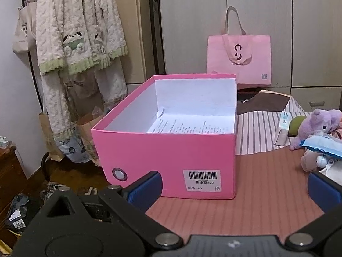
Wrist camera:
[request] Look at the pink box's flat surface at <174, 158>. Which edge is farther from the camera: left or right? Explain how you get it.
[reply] Normal (right, down, forward): [-0.27, 0.47, -0.84]
Result: Left.
